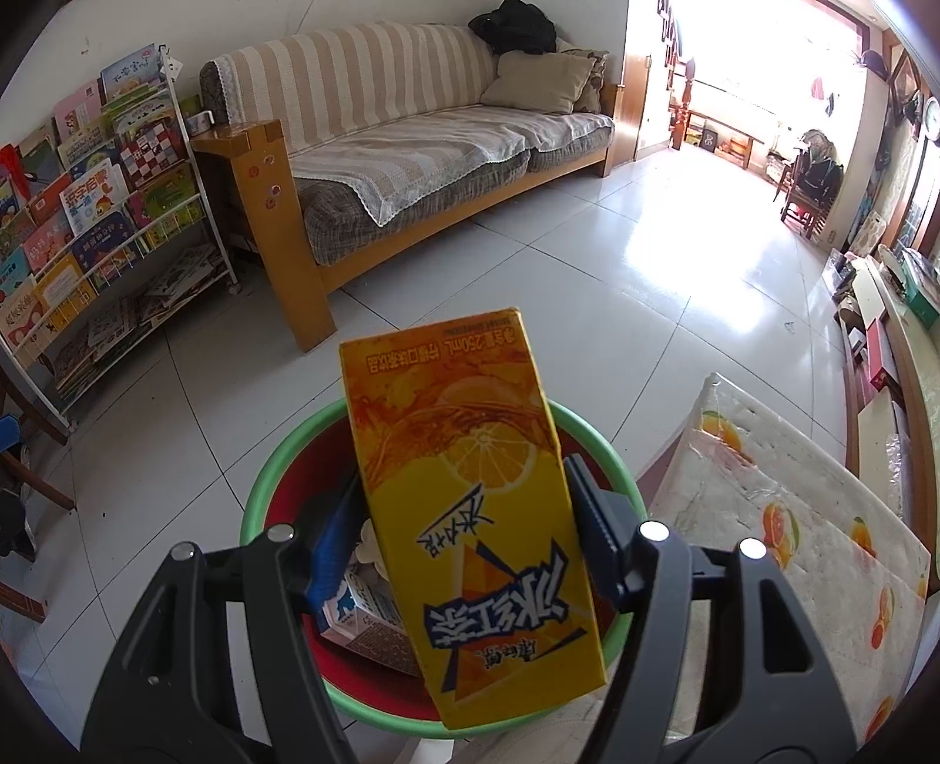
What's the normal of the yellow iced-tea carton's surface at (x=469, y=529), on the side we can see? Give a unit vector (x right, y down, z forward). [0.02, -0.28, -0.96]
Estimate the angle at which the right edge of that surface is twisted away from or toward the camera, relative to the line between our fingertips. Away from the camera by 1 degree.
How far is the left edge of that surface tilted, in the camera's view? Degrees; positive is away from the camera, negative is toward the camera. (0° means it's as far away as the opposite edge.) -1
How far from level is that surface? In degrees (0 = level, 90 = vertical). 21 degrees.
